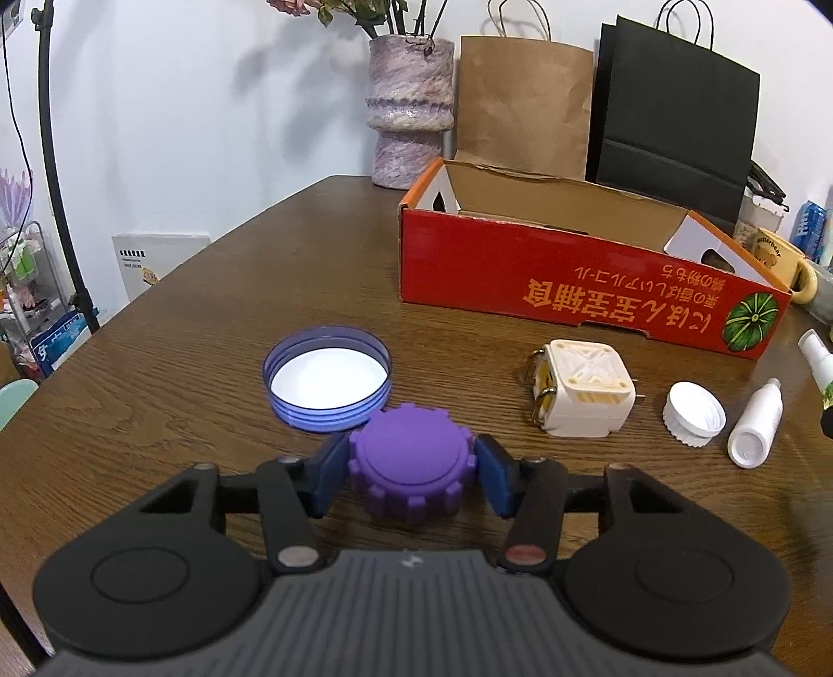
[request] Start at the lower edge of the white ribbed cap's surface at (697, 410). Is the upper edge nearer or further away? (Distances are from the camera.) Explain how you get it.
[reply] Normal (right, down, forward): (0.05, -0.78, -0.62)
Result: Further away
